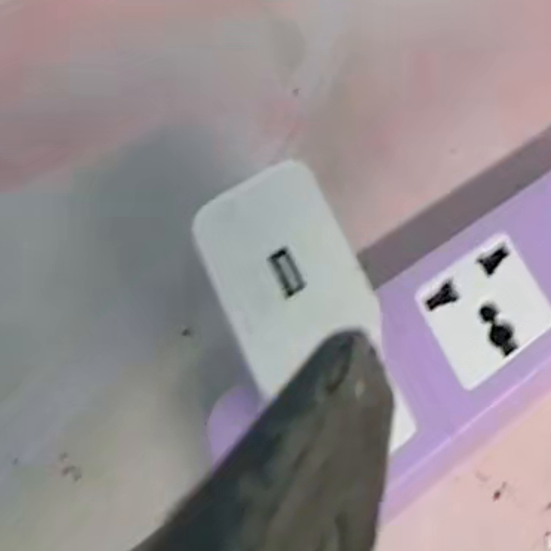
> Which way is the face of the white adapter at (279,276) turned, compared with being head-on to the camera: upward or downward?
upward
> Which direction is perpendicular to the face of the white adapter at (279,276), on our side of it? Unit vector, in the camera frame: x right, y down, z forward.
(-0.14, -0.32, -0.94)
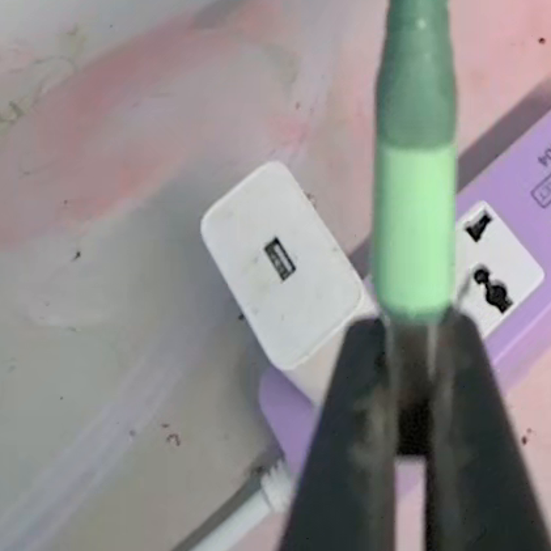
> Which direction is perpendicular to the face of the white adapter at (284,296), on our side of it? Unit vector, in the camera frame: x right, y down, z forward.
(-0.30, -0.29, -0.91)
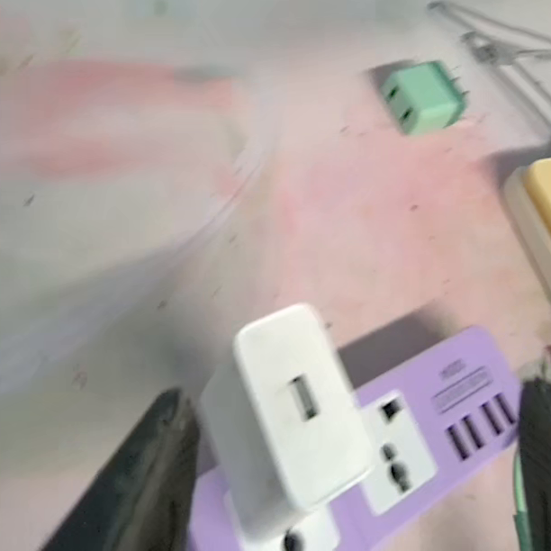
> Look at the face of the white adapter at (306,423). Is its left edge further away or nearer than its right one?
nearer
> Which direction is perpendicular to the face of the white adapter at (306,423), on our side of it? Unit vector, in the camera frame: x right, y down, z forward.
(0.28, -0.44, -0.86)
